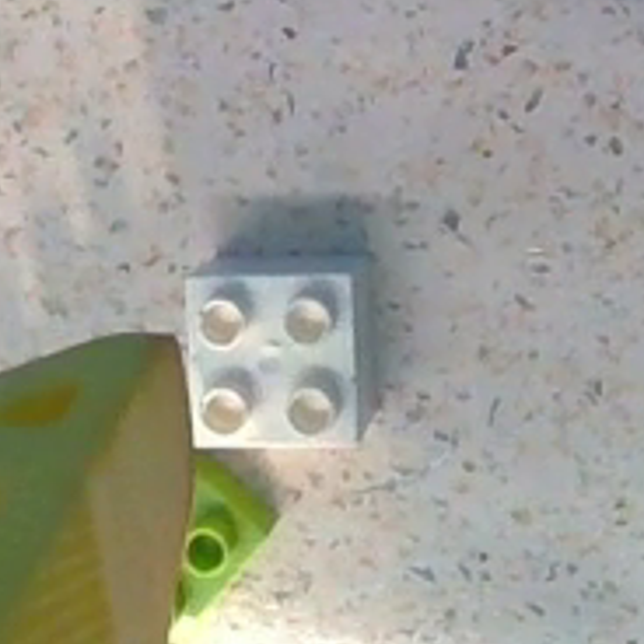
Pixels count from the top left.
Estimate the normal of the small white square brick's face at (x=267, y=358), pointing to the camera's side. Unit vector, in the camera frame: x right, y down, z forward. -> [-0.18, 0.20, -0.96]
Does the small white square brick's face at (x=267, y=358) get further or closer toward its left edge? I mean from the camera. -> further
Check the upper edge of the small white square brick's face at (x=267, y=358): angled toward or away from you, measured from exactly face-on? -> toward
